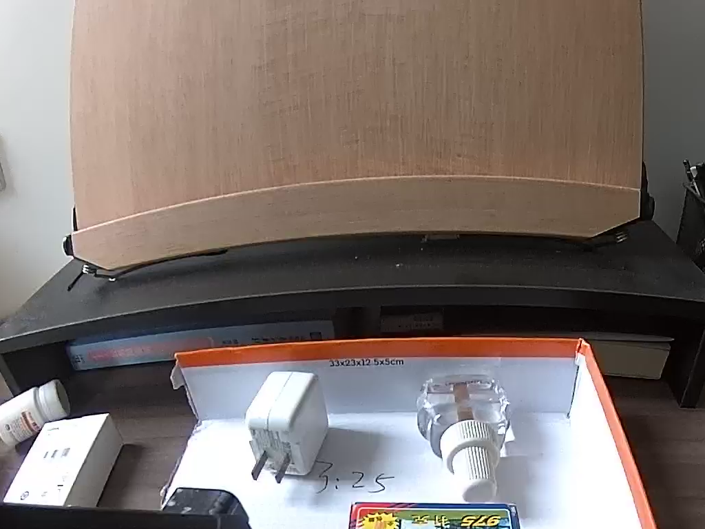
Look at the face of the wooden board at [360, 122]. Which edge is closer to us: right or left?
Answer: Right
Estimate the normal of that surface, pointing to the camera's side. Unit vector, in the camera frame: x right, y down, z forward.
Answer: (-0.17, 0.15, -0.97)
